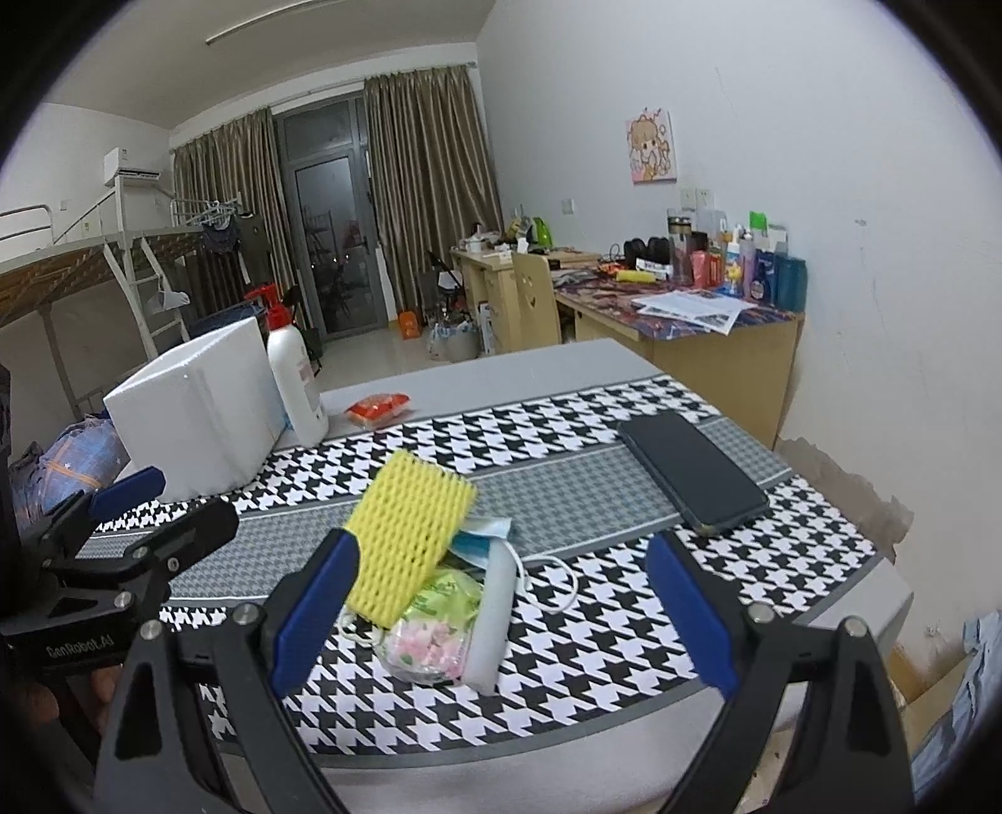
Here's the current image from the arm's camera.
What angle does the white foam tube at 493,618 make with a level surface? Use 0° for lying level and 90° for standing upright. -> 2°
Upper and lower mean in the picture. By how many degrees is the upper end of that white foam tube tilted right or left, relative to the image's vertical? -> right by 11°
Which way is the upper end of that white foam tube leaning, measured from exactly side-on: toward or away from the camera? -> away
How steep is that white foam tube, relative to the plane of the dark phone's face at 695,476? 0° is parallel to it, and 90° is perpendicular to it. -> 2°
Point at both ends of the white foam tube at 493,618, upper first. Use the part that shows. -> 507,541 and 478,693
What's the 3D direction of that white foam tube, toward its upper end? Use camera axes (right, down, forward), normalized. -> [0.15, -0.52, 0.84]
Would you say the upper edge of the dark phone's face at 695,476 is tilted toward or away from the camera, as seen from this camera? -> away
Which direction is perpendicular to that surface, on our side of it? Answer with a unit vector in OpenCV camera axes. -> [-0.12, -0.88, -0.47]
